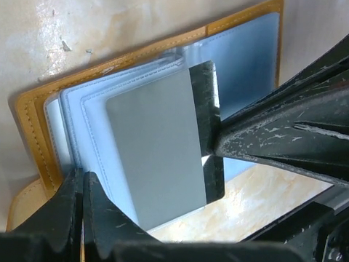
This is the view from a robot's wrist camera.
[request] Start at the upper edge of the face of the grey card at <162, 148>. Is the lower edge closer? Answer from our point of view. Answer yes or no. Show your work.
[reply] Normal (right, down, forward): [0.50, 0.33, -0.80]
Result: No.
